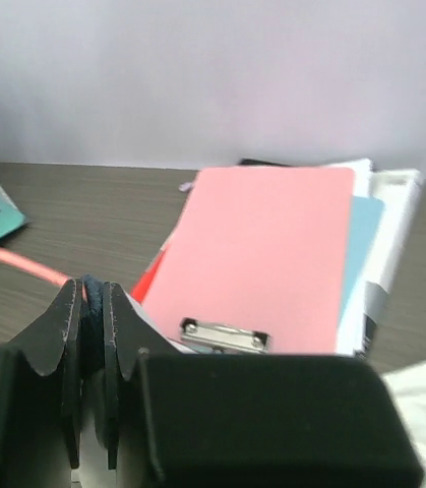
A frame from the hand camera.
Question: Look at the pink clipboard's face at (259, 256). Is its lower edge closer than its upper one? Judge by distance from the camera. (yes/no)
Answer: yes

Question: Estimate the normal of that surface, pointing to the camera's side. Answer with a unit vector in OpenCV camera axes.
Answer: (-0.17, -0.66, -0.73)

